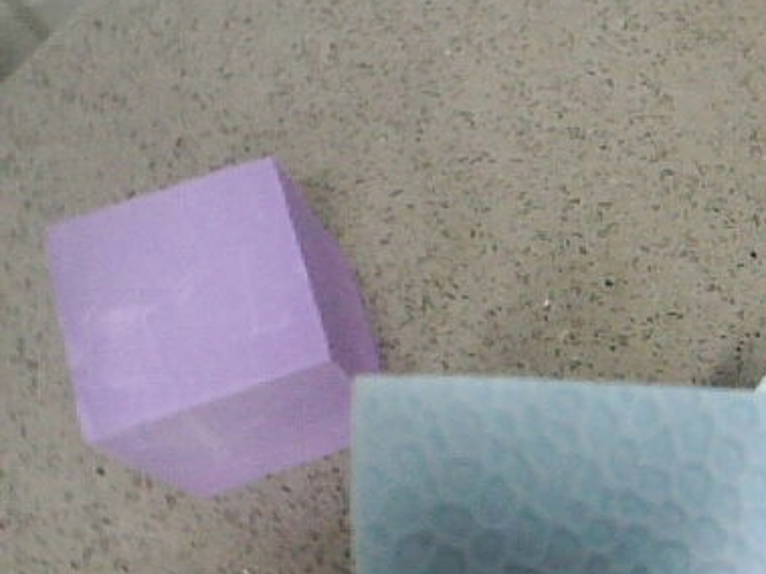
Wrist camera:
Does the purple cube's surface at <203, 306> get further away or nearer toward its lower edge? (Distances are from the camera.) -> Nearer.
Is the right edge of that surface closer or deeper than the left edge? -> Closer.
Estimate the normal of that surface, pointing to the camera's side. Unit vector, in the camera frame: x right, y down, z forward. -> x=-0.25, y=-0.42, z=-0.88
